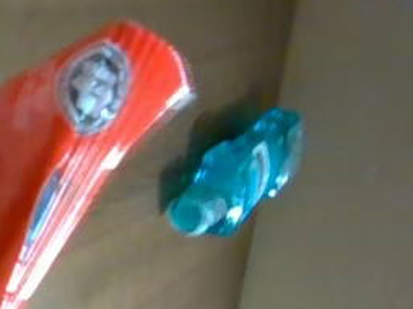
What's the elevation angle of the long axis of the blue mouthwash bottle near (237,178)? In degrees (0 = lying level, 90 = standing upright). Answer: 3 deg
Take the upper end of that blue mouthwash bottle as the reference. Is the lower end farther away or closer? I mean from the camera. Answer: closer
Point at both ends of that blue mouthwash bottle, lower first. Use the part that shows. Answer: (182,233) and (298,117)
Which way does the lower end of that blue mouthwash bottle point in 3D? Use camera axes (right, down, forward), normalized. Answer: x=-0.45, y=0.48, z=-0.76
